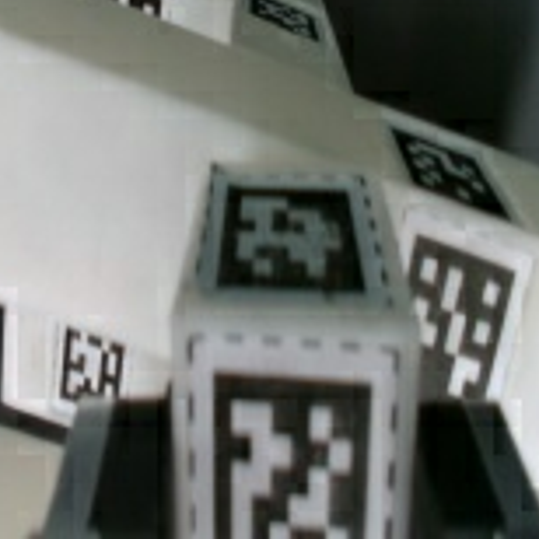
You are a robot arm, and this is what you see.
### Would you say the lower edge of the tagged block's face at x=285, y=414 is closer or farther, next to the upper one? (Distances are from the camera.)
farther

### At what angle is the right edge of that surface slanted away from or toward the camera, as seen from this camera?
away from the camera by 3 degrees

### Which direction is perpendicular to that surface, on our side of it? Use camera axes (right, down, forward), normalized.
[0.02, 0.38, -0.93]

